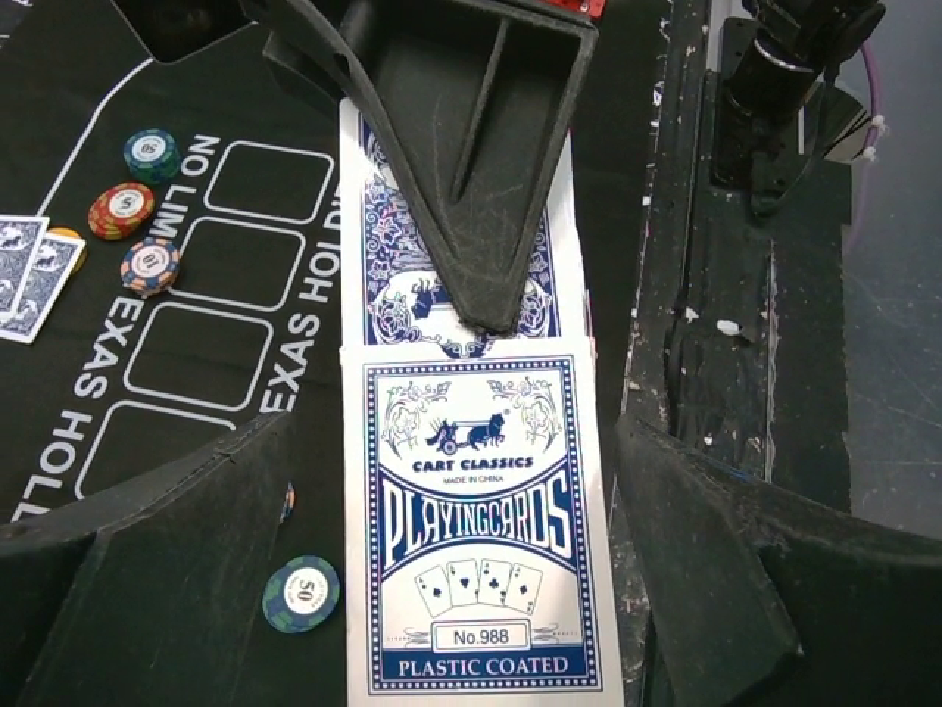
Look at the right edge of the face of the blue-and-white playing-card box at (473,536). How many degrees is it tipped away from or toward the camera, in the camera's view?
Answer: toward by 3°
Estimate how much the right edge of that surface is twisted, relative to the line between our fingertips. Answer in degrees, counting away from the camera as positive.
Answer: -5
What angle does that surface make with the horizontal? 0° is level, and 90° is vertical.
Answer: 10°
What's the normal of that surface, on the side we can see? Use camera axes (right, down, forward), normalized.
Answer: x=-0.06, y=-0.24, z=-0.97
